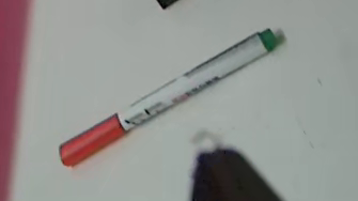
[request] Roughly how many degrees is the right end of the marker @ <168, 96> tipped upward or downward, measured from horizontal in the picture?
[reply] 30° upward
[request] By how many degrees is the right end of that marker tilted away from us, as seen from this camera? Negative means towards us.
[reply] -9
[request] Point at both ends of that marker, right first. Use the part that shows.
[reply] <278, 32> and <60, 158>
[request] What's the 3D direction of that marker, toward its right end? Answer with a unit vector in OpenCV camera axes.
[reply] x=0.86, y=-0.48, z=-0.15
